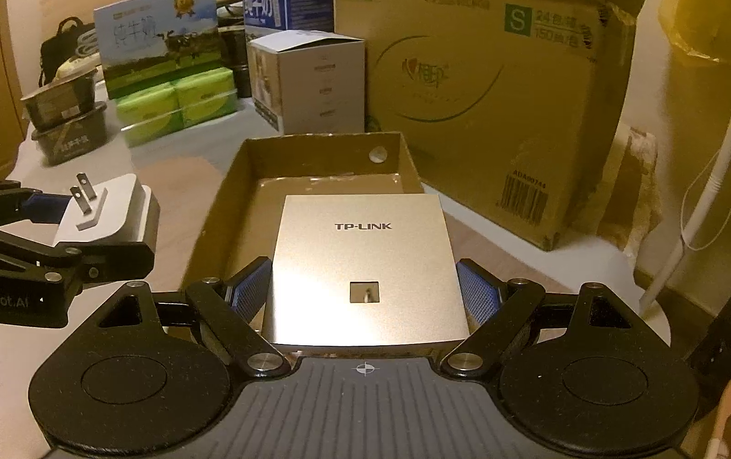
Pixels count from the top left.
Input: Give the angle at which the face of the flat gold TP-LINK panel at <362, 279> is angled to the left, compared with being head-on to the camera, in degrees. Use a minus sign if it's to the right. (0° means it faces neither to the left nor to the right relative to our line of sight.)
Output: 0
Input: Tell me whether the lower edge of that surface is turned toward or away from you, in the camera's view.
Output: toward me
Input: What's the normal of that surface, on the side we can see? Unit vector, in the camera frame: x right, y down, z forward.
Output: x=0.00, y=-0.65, z=-0.76
